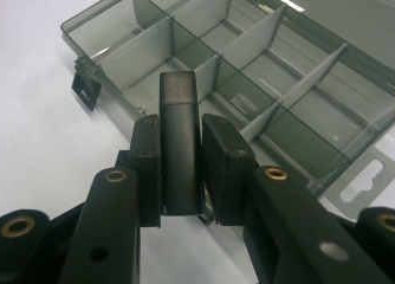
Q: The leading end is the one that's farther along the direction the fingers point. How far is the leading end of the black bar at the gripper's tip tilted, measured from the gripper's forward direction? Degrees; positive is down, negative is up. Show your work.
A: Ends: upper [177, 72]; lower [182, 214]
Axis, lower to upper (right, down, forward): (-0.05, -0.98, 0.22)
Fingers: (-0.13, -0.30, 0.95)
Result: -60
